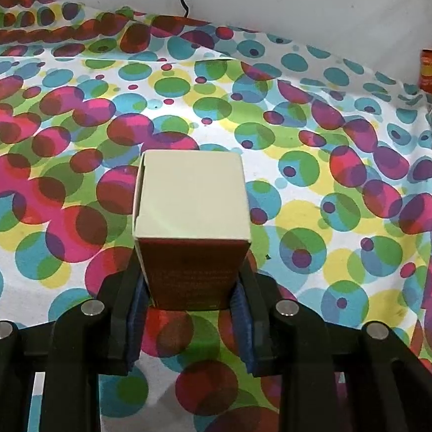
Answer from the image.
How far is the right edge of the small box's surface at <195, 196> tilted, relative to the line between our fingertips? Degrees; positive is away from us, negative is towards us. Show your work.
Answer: Normal (right, down, forward): [0.12, -0.50, -0.86]
Line between the fingertips: [1.00, 0.00, 0.09]
Result: 2
